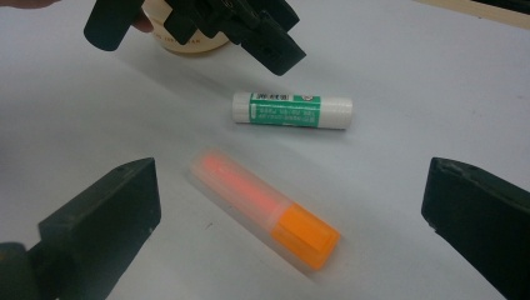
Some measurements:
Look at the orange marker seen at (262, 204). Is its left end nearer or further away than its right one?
further away
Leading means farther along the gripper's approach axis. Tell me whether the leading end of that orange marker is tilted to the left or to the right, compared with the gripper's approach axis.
left
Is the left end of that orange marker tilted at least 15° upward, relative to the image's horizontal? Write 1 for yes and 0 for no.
1
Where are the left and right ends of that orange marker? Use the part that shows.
(199, 156) and (330, 254)
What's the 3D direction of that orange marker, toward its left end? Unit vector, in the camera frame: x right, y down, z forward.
x=-0.75, y=-0.46, z=0.47
